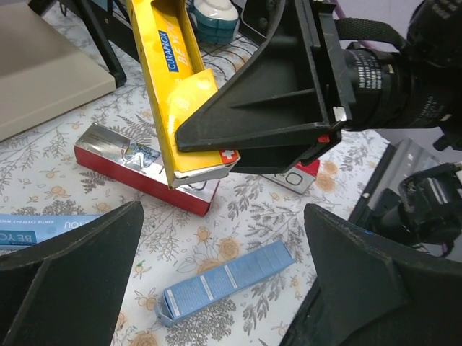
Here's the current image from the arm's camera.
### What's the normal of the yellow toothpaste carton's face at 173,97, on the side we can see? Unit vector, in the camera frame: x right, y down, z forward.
x=0.17, y=-0.30, z=-0.94

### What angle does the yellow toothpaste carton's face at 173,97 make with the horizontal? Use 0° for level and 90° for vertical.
19°

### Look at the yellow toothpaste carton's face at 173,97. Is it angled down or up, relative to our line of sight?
up

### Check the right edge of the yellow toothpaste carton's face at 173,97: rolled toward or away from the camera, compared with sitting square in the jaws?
away

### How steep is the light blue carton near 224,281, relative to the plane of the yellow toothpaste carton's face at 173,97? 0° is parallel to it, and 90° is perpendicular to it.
14°

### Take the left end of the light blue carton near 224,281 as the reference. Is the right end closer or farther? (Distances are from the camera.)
farther

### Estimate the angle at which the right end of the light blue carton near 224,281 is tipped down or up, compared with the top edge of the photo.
up by 25°

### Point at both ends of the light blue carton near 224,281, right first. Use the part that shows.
289,251 and 156,313

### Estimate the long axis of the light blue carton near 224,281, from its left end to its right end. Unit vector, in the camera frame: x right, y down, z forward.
x=0.85, y=-0.22, z=0.48

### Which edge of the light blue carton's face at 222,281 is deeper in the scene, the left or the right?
right

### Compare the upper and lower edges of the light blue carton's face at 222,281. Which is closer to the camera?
lower

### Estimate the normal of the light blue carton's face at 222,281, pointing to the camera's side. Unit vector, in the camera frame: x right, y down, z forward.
x=0.29, y=-0.56, z=-0.78

